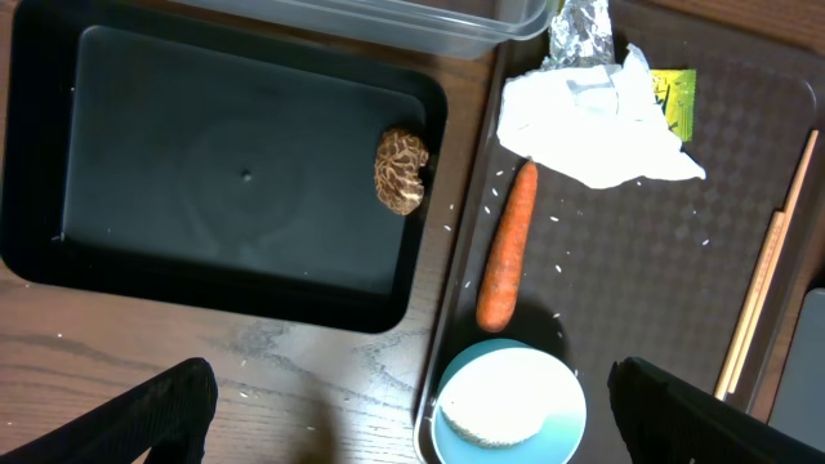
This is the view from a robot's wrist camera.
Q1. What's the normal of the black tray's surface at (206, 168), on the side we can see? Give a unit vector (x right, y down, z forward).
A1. x=0.09, y=0.15, z=-0.98

